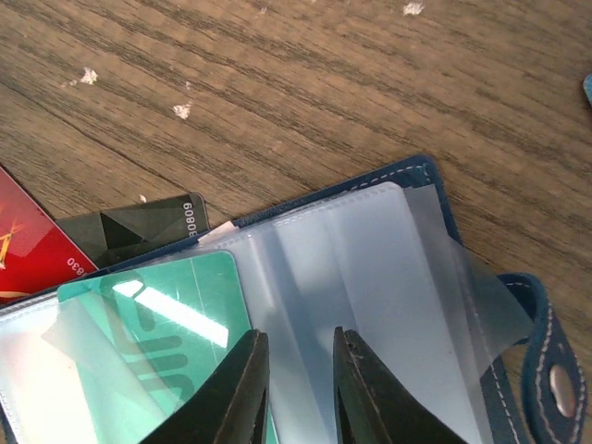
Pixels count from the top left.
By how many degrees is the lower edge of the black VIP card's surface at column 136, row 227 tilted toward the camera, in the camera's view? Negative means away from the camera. -5
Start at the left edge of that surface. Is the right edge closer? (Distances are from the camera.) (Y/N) Y
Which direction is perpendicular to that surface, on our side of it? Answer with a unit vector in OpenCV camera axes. [-0.10, 0.06, -0.99]
